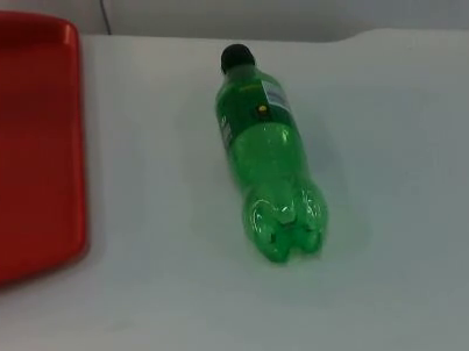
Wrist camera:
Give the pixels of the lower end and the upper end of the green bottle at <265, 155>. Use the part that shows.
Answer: <296, 258> and <232, 45>
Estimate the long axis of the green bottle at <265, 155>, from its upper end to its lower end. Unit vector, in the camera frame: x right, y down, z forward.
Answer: (0.18, 0.70, -0.70)
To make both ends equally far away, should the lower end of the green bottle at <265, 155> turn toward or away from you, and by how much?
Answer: turn it away from me by 46 degrees
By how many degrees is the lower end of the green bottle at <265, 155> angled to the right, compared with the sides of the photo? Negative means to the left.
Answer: 17
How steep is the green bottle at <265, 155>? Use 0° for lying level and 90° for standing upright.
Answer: 6 degrees
